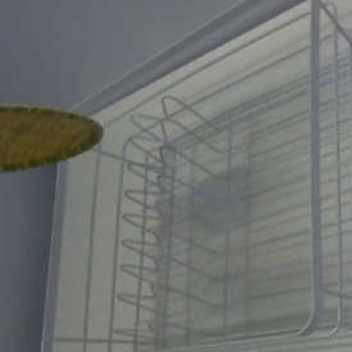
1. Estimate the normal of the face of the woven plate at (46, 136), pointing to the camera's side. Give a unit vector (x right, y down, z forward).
(0.32, 0.76, -0.57)
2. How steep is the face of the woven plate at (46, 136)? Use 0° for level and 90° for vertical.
79°
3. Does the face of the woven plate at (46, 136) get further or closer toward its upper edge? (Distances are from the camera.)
closer
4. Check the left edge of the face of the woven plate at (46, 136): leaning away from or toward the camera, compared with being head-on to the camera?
toward
